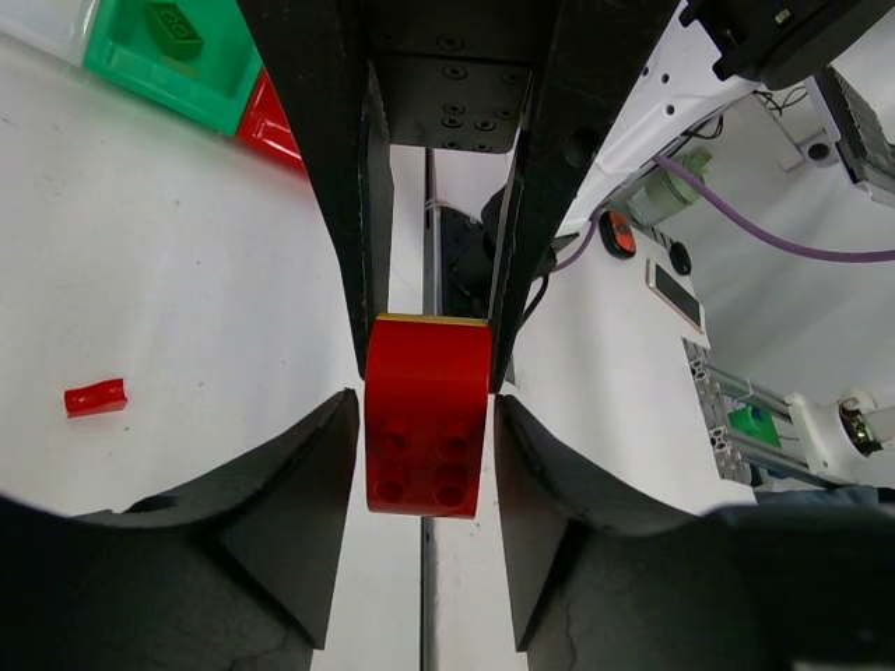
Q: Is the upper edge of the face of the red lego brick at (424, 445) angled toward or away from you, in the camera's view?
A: toward
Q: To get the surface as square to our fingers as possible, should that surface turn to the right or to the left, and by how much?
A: turn it right by 5°
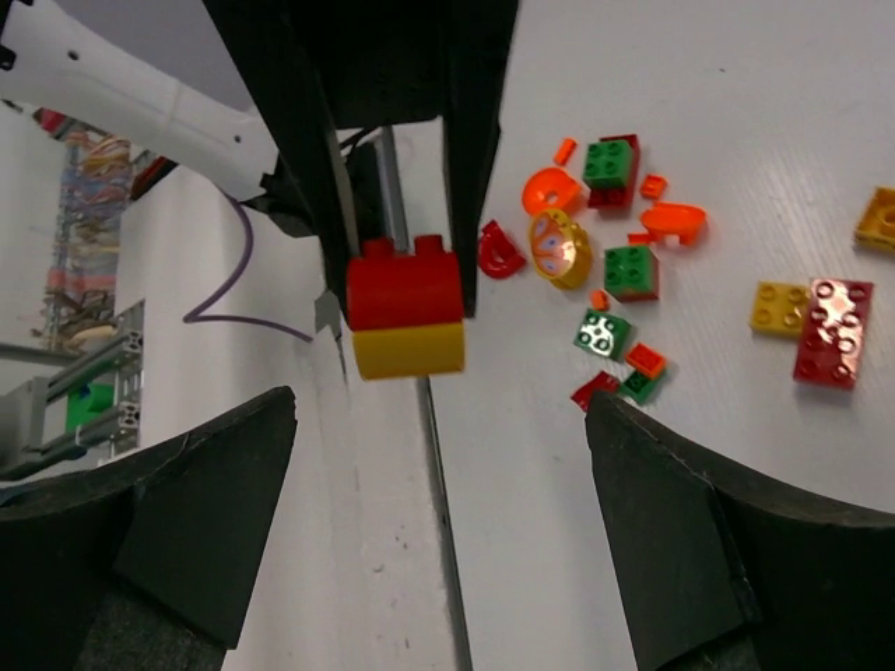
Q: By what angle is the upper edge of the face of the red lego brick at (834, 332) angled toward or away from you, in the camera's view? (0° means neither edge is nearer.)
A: away by 14°
